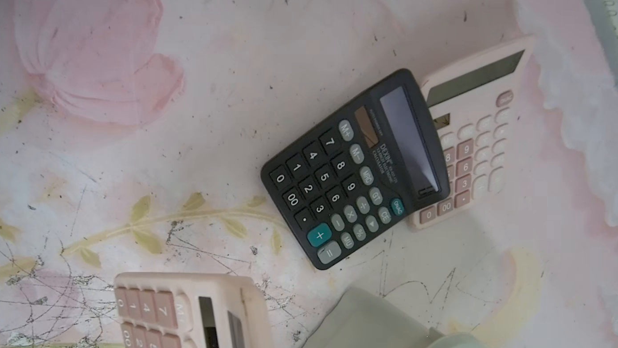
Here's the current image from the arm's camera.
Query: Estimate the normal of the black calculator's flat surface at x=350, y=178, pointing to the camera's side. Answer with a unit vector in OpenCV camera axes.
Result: (0.27, 0.17, -0.95)
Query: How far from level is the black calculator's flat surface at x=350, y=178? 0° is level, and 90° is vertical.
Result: 7°
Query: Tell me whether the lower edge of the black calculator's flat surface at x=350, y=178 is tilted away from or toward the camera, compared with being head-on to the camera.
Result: Away
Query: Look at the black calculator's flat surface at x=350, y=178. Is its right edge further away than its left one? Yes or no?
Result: Yes
